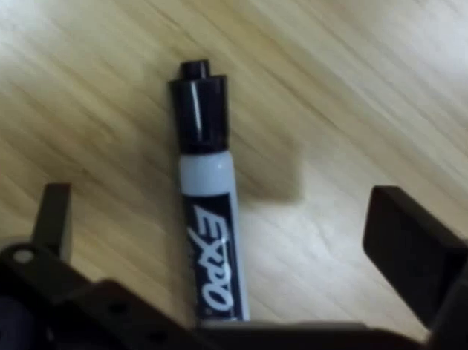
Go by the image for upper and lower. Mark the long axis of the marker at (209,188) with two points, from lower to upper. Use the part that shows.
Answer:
(218,322) and (199,60)
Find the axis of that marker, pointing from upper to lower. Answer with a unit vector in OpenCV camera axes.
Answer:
[0.06, 0.98, 0.17]
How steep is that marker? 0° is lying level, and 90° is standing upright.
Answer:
4°
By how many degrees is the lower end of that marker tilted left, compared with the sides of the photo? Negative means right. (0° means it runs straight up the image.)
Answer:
-4
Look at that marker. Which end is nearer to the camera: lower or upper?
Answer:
the upper end
